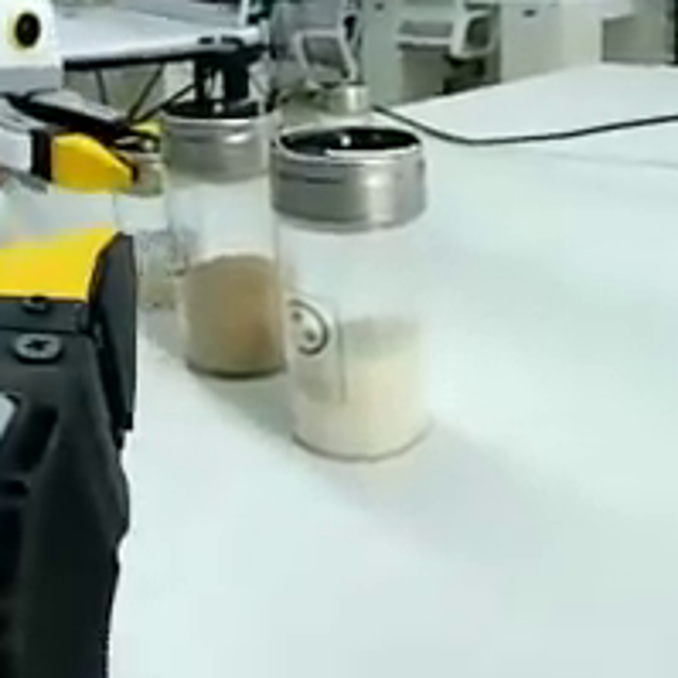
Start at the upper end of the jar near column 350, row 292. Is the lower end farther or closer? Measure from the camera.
Farther.
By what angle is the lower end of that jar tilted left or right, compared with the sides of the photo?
4 degrees right.
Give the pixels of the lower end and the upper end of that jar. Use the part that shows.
column 365, row 457 and column 340, row 124
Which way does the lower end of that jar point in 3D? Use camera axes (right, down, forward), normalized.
x=0.06, y=0.87, z=0.50
